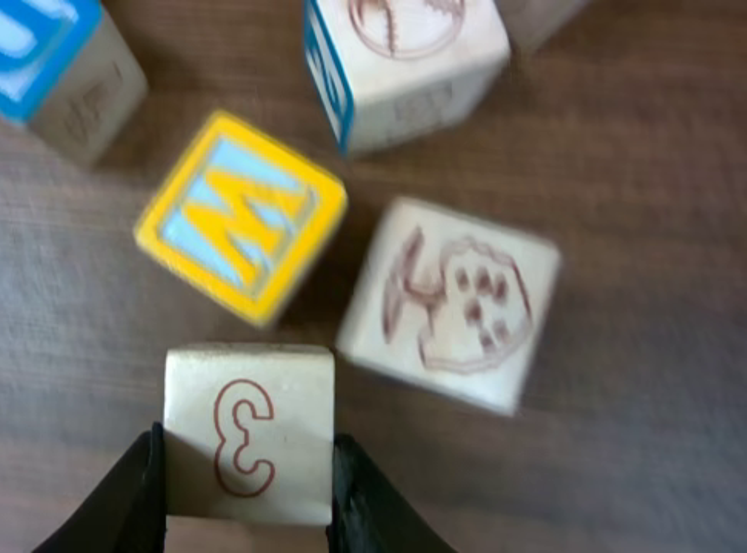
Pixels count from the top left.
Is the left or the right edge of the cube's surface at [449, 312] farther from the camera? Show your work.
Normal (right, down, forward): (0.11, -0.09, -0.99)
Result: Right
